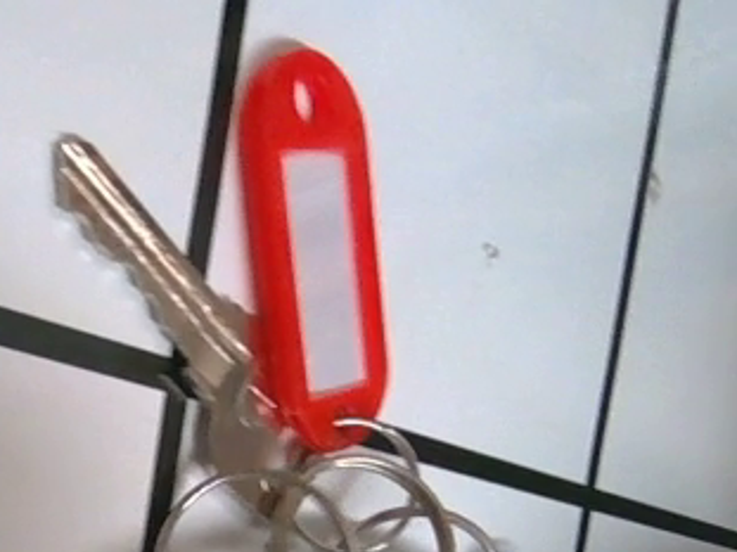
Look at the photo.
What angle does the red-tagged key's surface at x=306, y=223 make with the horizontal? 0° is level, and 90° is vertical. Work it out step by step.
Normal (right, down, forward): [0.82, -0.10, -0.57]
Up: [0.80, -0.10, -0.59]
Result: 2 degrees
